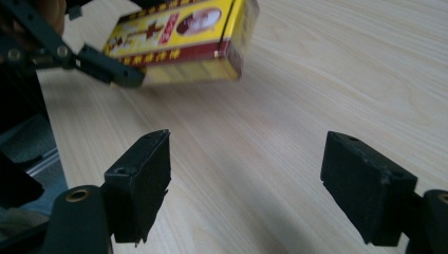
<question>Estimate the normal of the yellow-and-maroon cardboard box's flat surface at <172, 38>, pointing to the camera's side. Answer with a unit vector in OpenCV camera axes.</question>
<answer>[-0.44, -0.41, -0.80]</answer>
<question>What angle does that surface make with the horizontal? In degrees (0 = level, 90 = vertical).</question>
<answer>15°</answer>
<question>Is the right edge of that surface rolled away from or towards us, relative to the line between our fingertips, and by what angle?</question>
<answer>towards us by 27°</answer>
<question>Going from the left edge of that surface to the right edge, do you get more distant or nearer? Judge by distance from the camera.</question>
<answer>nearer</answer>
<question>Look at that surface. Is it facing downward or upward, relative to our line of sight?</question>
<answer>upward</answer>
